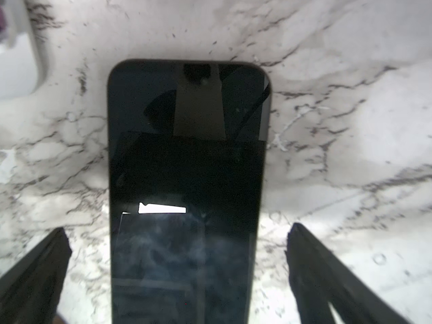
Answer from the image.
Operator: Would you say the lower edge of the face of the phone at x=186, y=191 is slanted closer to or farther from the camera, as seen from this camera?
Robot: Farther
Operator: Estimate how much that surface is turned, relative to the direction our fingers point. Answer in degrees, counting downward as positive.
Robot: -17
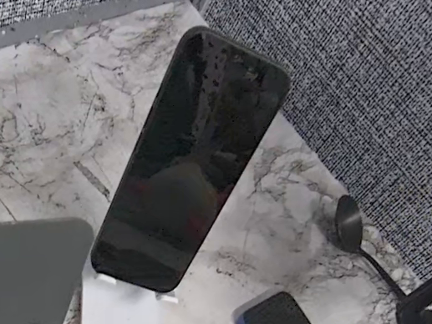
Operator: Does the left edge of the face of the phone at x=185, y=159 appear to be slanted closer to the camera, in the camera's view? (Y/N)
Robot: Y
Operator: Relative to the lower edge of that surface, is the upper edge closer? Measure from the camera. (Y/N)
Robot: Y
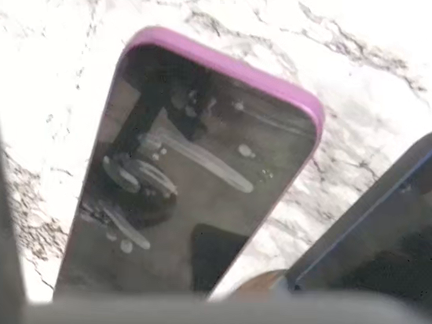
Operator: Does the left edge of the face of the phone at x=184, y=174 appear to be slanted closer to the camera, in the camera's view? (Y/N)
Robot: N
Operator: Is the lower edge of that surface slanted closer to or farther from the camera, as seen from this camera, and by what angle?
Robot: 37 degrees farther
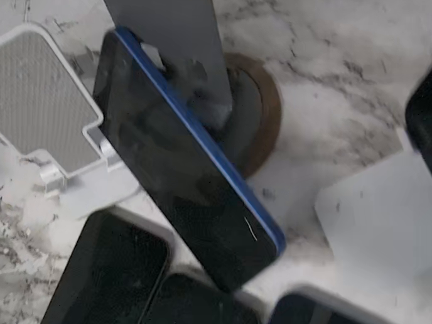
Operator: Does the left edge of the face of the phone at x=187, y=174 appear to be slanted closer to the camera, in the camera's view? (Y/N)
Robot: N
